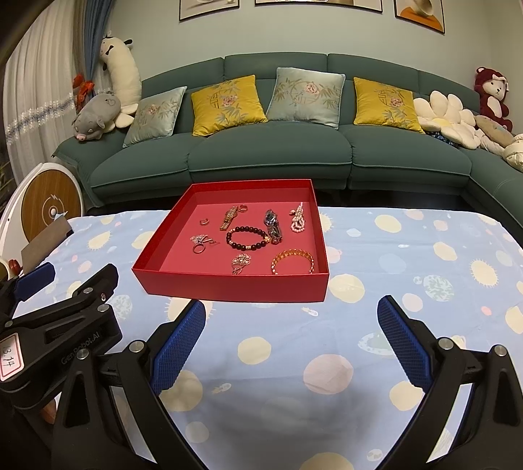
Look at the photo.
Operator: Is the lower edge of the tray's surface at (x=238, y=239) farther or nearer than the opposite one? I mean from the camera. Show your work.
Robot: Normal (right, down, forward): x=-0.10, y=-0.78, z=-0.62
Result: nearer
